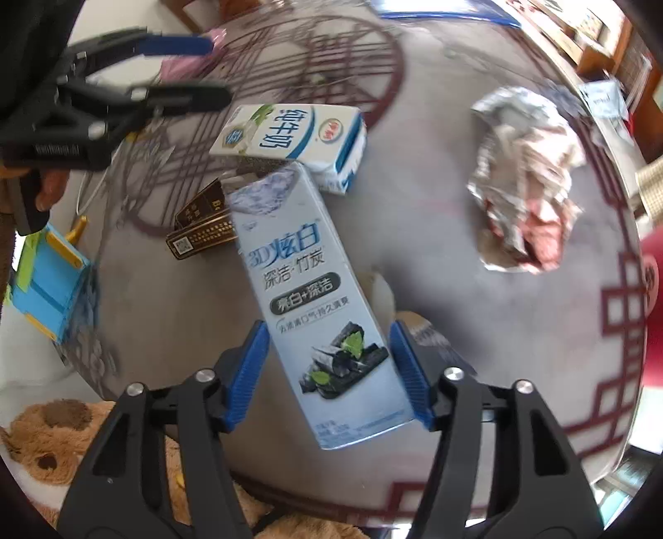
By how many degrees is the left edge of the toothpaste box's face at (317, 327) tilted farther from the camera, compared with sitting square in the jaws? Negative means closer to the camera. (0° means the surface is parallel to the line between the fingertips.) 10
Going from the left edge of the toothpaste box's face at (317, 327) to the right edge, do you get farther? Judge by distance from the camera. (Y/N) N
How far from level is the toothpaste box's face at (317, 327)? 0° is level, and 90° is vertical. 4 degrees
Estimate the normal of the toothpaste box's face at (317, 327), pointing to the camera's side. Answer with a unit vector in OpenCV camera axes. x=-0.17, y=-0.20, z=-0.96
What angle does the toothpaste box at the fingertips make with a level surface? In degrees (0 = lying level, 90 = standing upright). 3 degrees
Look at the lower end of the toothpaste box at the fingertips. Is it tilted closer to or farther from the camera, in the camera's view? Closer
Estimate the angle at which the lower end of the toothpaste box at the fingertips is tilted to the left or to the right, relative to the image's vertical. Right by 21 degrees
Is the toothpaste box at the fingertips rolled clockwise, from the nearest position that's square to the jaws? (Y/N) N
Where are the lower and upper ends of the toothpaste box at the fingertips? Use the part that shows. (368, 439) and (262, 172)
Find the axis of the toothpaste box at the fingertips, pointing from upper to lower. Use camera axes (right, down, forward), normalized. x=0.37, y=0.89, z=-0.25
